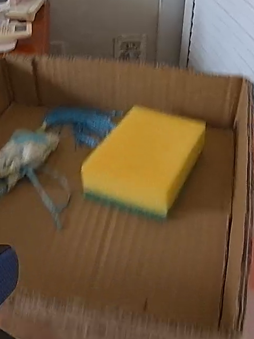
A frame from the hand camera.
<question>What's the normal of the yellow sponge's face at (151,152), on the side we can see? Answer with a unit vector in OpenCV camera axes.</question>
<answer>(-0.05, -0.73, -0.68)</answer>
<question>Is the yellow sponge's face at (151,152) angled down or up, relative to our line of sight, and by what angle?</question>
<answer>50 degrees up</answer>
